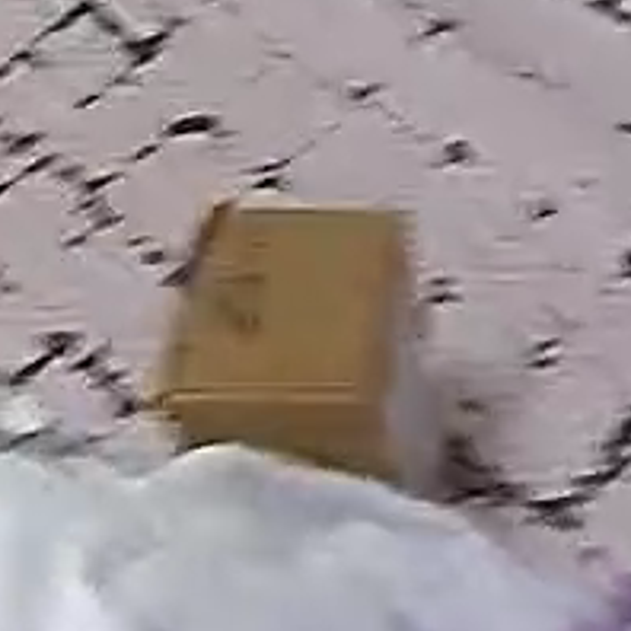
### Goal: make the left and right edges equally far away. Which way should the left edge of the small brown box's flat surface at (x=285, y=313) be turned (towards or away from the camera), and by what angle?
turn it towards the camera by 11 degrees

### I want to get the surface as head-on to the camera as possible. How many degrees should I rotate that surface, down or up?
turn it down by 42 degrees

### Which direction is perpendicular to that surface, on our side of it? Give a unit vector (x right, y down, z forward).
(-0.13, -0.66, -0.74)

